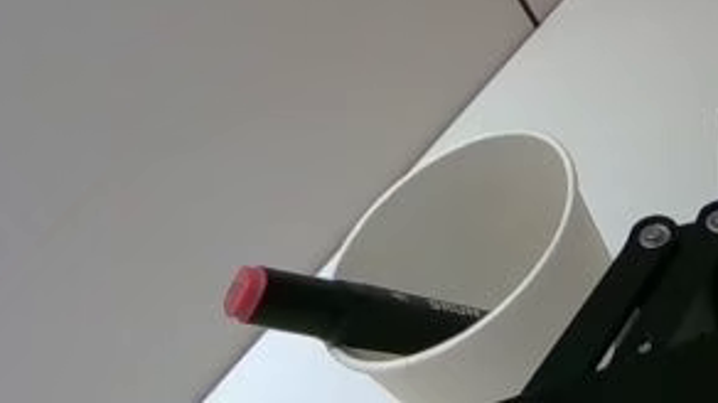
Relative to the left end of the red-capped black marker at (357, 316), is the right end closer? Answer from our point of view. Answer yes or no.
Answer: No
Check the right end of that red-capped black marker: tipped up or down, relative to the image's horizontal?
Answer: Down
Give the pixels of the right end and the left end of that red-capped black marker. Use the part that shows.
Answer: (480, 336) and (227, 294)
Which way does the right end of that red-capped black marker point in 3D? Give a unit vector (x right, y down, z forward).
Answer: (0.90, 0.26, 0.35)
